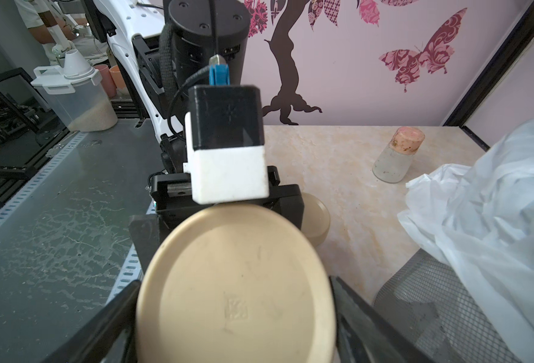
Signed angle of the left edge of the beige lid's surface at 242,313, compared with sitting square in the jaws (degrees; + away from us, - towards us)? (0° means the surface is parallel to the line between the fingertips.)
-3
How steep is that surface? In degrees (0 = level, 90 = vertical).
25 degrees
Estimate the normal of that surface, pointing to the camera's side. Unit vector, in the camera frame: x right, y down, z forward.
x=0.19, y=-0.30, z=-0.93
